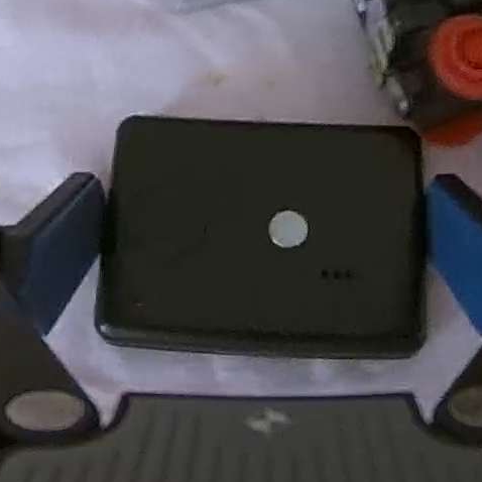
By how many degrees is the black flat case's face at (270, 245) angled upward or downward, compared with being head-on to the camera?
upward by 13°
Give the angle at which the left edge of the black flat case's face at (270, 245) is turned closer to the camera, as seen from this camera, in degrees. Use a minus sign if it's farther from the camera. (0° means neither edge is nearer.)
-2
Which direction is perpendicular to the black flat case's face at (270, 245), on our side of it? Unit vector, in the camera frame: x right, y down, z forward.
(-0.07, -0.22, -0.97)
